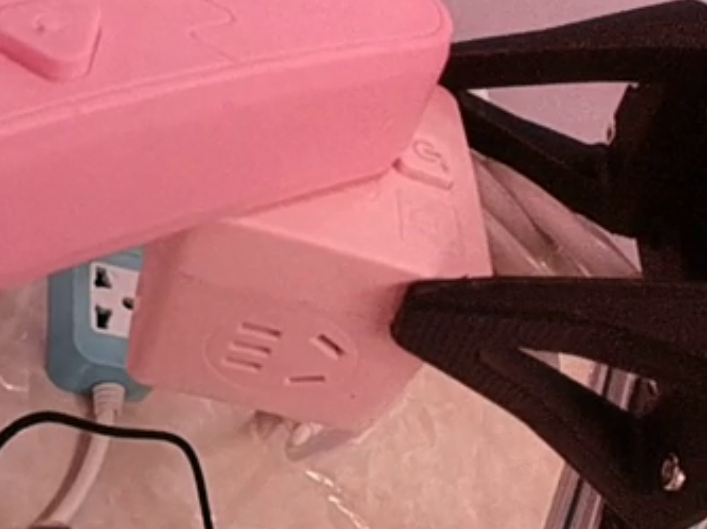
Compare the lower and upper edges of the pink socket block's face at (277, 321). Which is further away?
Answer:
The lower edge.
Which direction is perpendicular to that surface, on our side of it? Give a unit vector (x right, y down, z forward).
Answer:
[-0.01, 0.71, -0.70]
